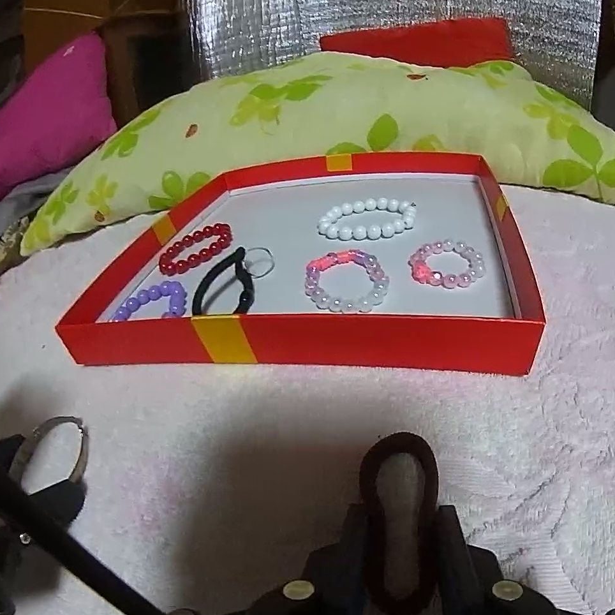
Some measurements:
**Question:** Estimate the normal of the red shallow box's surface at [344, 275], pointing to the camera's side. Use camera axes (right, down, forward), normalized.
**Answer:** (-0.17, -0.80, -0.57)

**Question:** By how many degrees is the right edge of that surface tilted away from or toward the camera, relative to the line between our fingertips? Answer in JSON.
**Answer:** {"direction": "toward", "degrees": 1}

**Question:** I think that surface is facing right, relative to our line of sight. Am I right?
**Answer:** No.

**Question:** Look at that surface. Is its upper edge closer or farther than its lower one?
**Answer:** Farther.

